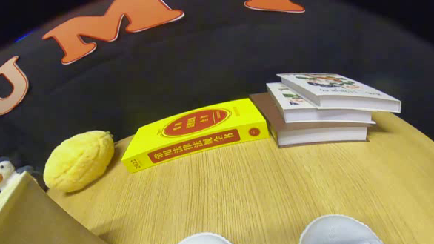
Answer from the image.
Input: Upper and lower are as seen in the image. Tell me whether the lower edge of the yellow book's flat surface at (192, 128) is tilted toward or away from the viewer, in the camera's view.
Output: toward the viewer
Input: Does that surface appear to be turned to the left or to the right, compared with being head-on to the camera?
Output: to the left
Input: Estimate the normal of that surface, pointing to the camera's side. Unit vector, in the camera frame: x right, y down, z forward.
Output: [-0.28, -0.89, -0.36]
